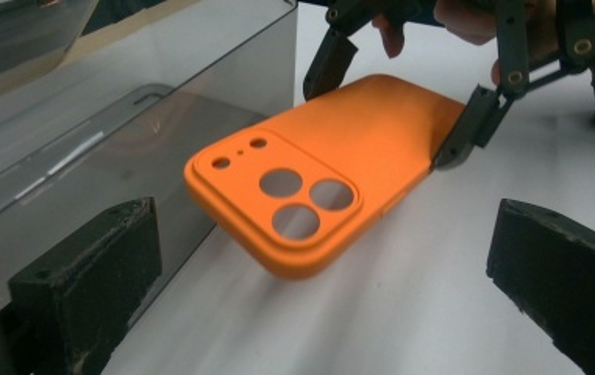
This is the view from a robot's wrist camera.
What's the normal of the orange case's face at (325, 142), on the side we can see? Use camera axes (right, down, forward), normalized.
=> [0.10, -0.72, -0.69]
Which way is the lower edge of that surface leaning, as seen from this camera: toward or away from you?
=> Toward.
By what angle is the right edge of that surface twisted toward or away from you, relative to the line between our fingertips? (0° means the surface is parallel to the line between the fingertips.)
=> 5 degrees away.
